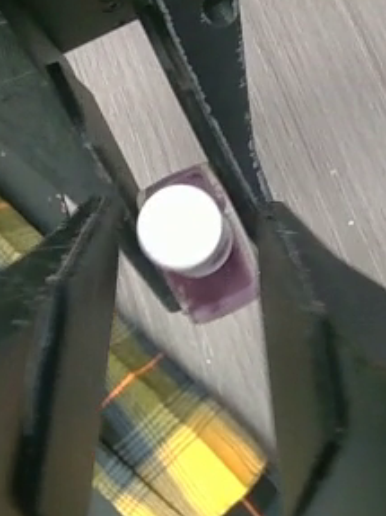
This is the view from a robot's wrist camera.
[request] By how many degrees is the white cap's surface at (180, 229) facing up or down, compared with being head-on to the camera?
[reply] Up by 4°.
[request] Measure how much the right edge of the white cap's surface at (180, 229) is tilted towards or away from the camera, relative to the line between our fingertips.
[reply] Towards the camera by 4°.
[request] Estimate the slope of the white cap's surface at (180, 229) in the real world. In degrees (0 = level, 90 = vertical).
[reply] 4°.
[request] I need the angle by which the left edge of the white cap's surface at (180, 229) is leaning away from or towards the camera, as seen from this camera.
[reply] Away from the camera by 5°.
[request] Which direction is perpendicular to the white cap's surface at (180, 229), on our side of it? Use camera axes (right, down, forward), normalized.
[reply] x=-0.08, y=-0.04, z=-1.00
